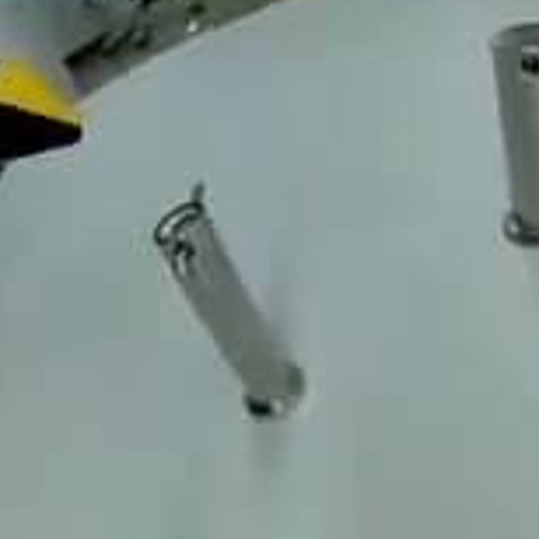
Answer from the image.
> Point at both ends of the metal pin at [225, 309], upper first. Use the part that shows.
[168, 207] and [288, 409]
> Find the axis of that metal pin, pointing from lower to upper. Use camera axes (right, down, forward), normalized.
[-0.40, -0.72, -0.56]
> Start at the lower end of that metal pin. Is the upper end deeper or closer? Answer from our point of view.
closer
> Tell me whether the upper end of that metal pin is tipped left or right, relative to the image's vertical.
left
